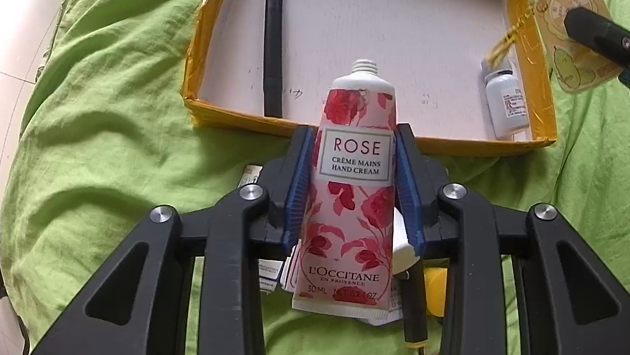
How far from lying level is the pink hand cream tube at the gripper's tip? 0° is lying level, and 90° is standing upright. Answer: 6 deg
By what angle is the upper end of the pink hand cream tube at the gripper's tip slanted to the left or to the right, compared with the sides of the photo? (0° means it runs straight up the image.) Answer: to the right by 5 deg
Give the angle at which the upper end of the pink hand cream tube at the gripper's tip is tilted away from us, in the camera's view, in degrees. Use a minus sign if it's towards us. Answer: 0
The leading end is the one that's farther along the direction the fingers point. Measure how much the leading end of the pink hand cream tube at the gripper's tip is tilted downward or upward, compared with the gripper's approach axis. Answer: upward by 50 deg
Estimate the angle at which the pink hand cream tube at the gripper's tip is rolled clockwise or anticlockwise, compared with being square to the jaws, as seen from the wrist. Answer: clockwise by 6 deg
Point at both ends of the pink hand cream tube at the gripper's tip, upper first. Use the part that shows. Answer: (364, 61) and (342, 314)
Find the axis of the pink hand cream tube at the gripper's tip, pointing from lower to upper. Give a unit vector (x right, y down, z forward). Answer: x=0.11, y=-0.99, z=0.03
